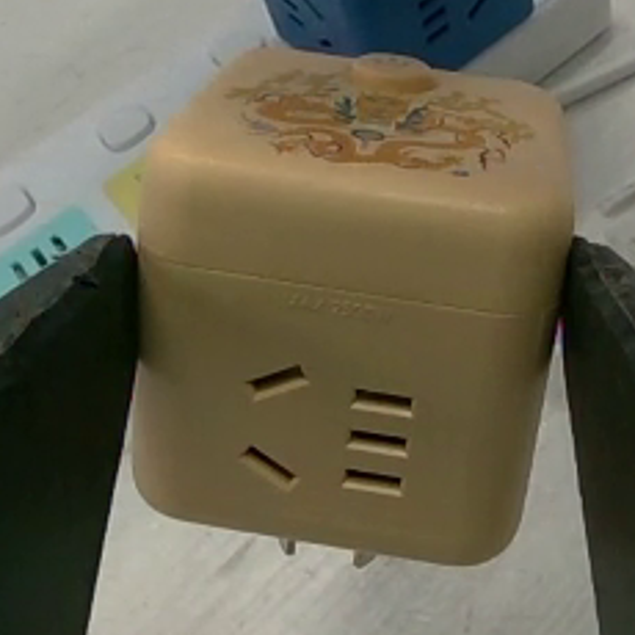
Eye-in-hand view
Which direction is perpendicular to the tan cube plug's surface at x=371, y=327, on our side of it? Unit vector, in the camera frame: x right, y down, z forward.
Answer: x=-0.18, y=0.47, z=-0.87
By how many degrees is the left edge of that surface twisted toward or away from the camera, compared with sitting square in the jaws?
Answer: 7 degrees away from the camera
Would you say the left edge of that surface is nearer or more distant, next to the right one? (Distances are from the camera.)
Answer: More distant
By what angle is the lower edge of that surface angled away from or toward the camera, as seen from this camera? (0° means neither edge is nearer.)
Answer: 29 degrees away from the camera
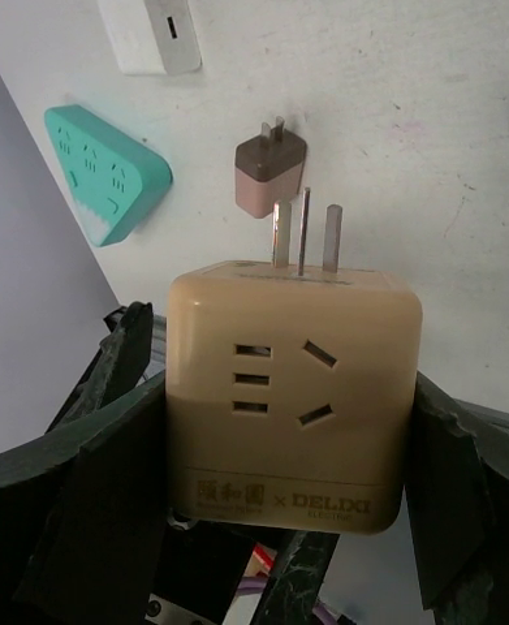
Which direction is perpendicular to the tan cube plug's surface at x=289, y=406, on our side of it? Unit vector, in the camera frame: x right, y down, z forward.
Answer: x=-0.16, y=0.20, z=-0.97
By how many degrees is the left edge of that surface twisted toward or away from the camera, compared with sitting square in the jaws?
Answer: 2 degrees away from the camera
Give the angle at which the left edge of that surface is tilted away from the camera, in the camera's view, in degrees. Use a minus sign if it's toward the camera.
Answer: 6
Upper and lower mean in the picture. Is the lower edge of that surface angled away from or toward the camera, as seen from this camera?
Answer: Away from the camera
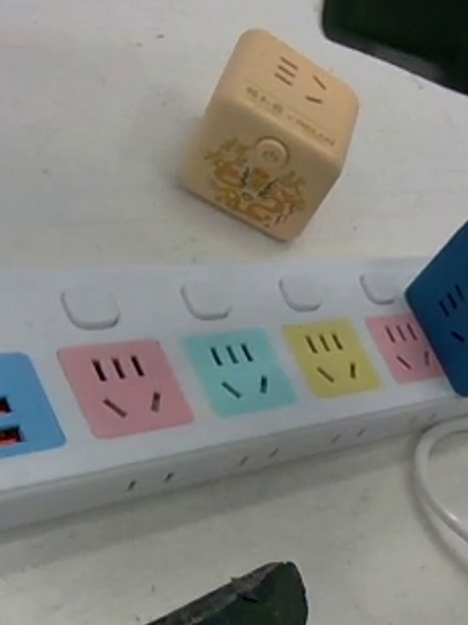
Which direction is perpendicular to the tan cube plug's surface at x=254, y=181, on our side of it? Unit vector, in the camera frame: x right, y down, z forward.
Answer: x=-0.23, y=0.70, z=-0.68
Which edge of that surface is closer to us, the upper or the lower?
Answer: The upper edge
